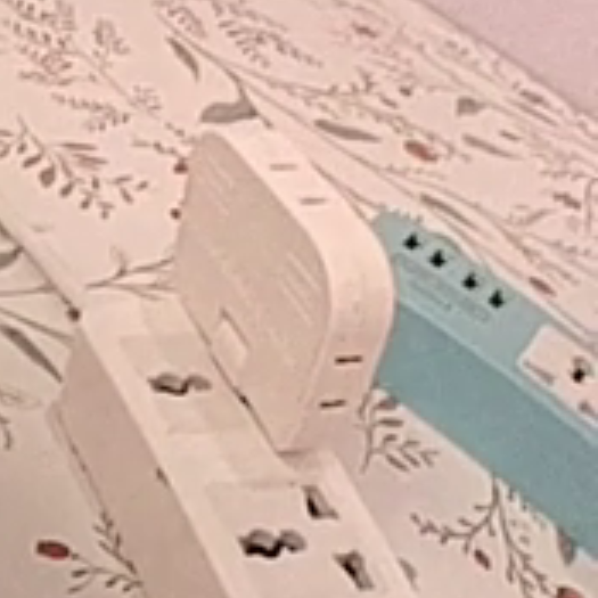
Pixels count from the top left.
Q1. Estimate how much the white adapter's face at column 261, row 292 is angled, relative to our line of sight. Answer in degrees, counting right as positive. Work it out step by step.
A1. Normal (right, down, forward): [-0.84, 0.13, -0.53]
Result: -60

